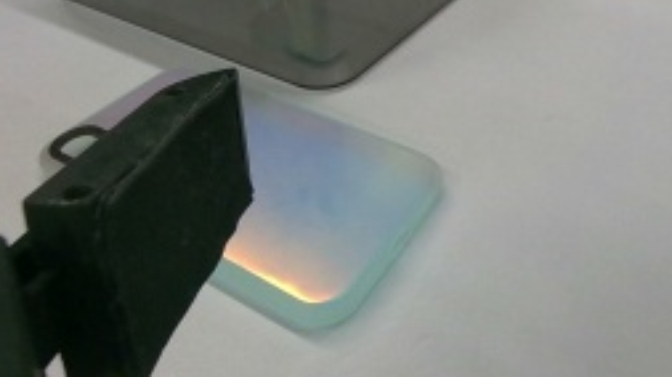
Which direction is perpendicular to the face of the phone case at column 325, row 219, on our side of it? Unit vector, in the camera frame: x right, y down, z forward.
(-0.12, -0.71, -0.70)
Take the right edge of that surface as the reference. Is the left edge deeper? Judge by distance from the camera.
Yes
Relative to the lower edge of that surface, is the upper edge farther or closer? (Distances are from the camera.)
Farther
